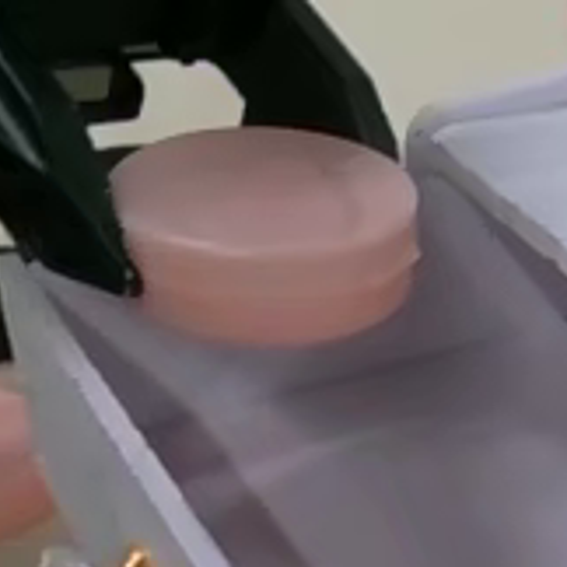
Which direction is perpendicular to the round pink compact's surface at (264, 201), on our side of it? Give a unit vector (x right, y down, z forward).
[-0.01, -0.89, -0.46]
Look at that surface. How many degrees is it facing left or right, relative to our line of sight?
2° left
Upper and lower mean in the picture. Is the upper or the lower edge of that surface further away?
upper
